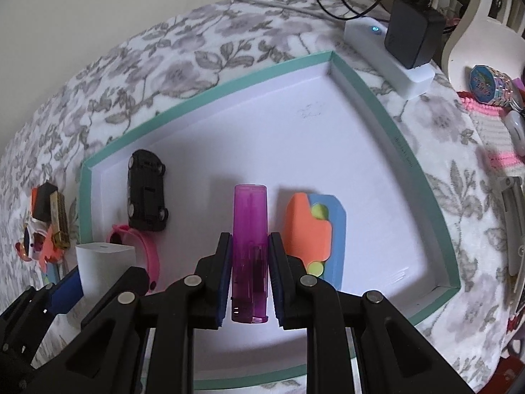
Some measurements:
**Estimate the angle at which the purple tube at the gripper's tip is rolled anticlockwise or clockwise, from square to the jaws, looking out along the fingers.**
2 degrees clockwise

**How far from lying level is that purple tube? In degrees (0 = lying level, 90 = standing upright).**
2 degrees

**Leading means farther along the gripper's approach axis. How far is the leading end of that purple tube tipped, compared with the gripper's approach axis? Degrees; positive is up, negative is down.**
53

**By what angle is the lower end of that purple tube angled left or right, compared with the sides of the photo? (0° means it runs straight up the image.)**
1 degree left

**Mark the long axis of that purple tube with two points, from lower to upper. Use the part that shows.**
(248, 323) and (252, 184)

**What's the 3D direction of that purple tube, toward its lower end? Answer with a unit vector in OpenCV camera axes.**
(0.00, 0.95, -0.31)

